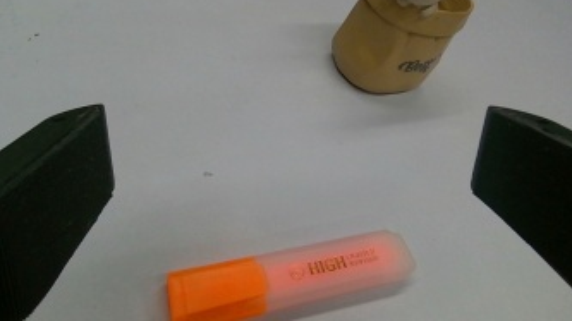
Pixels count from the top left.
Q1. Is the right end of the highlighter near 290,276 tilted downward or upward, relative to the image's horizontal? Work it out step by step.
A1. Ends: right 411,254; left 168,298
Result: Upward.

